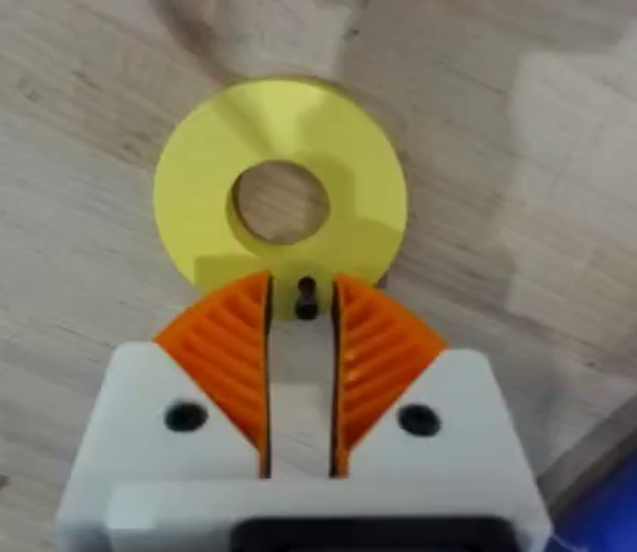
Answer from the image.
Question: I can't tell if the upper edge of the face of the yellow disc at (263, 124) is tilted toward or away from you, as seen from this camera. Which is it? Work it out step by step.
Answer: Normal (right, down, forward): x=-0.02, y=0.44, z=-0.90
Result: toward me

